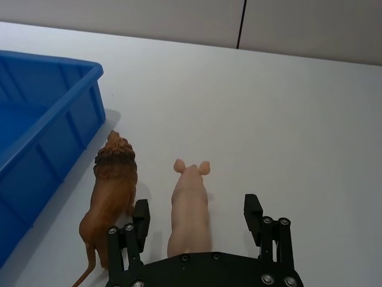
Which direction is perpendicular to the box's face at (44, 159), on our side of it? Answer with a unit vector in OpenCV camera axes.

x=0.98, y=0.20, z=-0.04

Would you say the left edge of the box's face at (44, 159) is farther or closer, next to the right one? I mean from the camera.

closer

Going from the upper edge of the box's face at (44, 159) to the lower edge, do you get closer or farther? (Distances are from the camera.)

farther

